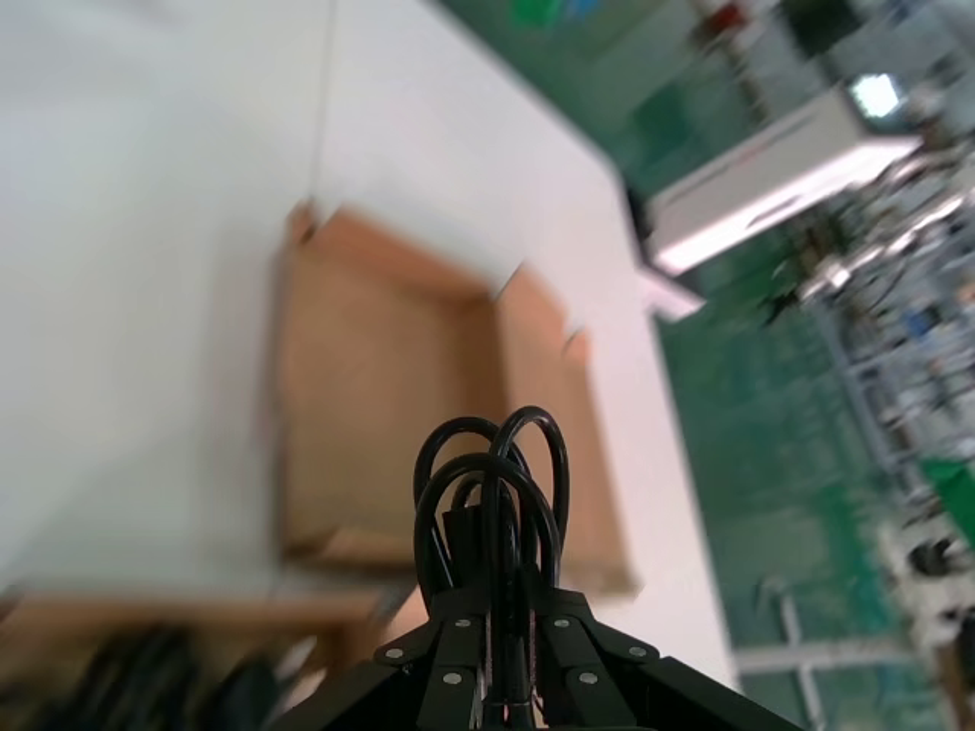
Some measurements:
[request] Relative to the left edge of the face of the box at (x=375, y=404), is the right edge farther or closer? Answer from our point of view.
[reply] farther
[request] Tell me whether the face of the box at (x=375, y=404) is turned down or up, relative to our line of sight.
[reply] up
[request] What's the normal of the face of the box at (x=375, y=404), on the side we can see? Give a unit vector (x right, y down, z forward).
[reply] (0.69, -0.37, -0.62)
